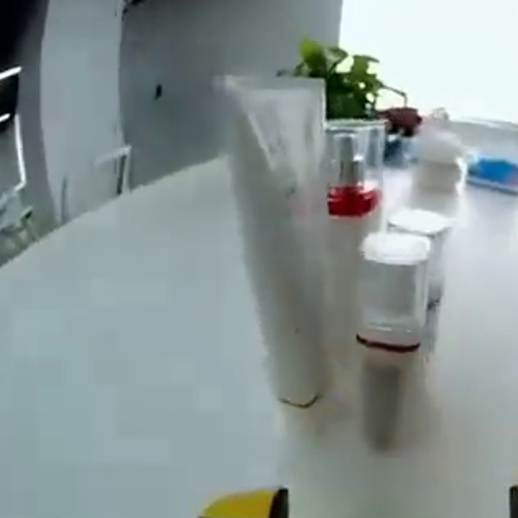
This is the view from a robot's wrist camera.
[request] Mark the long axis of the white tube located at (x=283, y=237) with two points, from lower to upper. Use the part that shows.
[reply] (x=305, y=405) and (x=278, y=71)
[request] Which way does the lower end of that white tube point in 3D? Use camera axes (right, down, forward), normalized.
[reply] x=0.14, y=0.91, z=0.38
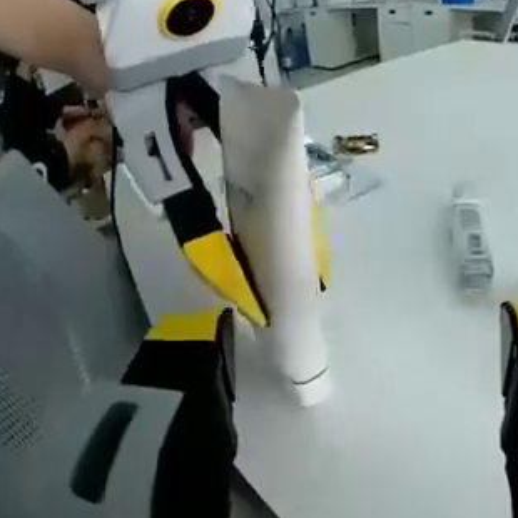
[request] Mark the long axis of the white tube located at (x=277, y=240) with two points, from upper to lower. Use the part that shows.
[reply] (x=254, y=73) and (x=316, y=403)
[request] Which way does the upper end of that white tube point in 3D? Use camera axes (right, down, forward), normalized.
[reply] x=-0.18, y=-0.82, z=-0.54
